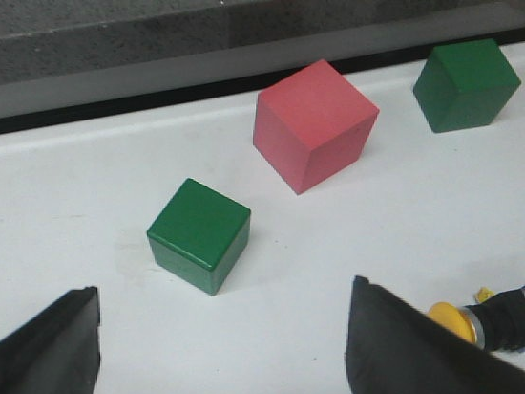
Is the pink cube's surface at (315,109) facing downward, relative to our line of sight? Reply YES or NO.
NO
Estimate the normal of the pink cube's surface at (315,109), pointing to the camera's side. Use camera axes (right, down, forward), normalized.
x=0.05, y=-0.50, z=-0.86
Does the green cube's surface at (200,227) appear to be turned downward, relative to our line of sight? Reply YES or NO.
NO
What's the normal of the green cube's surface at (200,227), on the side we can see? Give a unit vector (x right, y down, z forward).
x=0.06, y=-0.51, z=-0.86
